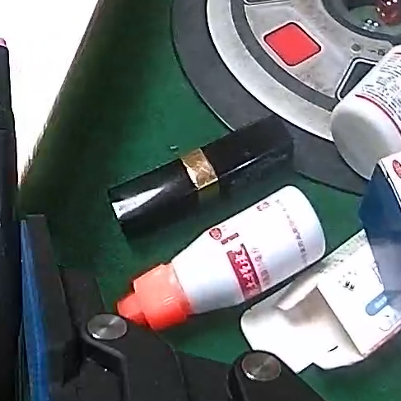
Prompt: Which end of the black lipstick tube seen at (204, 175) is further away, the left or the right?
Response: right

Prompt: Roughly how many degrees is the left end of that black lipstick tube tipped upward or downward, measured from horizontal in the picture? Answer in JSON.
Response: {"direction": "down", "degrees": 26}

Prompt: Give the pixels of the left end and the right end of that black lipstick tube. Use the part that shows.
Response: (116, 217) and (290, 131)

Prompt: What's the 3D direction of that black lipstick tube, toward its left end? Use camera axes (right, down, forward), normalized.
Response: x=-0.88, y=0.41, z=-0.23

